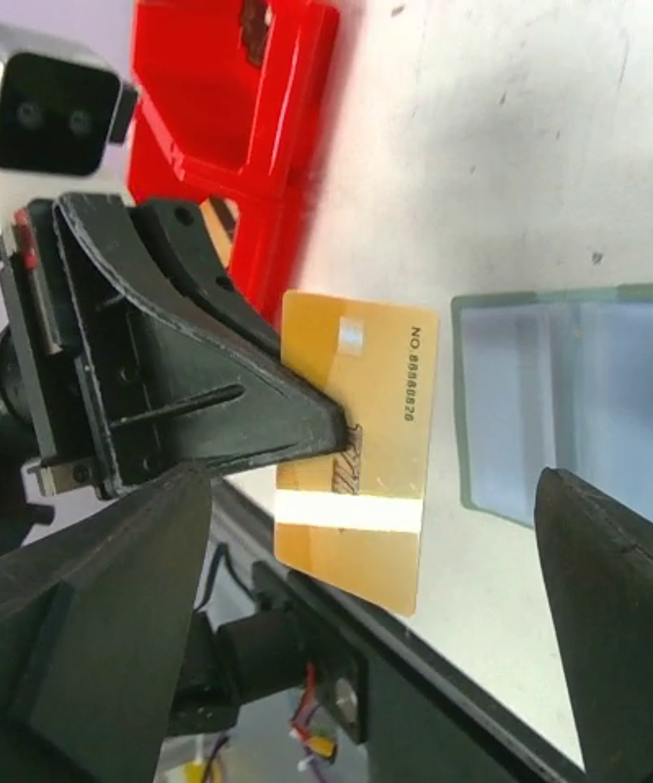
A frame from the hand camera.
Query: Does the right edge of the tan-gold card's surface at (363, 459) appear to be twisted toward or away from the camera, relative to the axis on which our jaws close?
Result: toward
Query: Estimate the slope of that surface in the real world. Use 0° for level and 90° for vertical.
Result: 30°
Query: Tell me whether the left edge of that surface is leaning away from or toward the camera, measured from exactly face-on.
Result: away
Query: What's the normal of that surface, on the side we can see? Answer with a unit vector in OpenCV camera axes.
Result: [-0.56, 0.06, -0.82]
